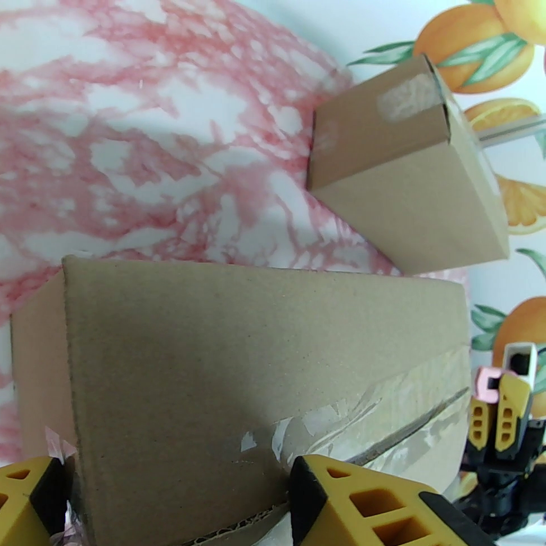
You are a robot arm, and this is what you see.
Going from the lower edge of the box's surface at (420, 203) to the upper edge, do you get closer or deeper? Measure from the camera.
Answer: closer
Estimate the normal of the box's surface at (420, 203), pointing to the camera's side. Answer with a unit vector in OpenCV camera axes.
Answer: x=-0.18, y=0.92, z=-0.36
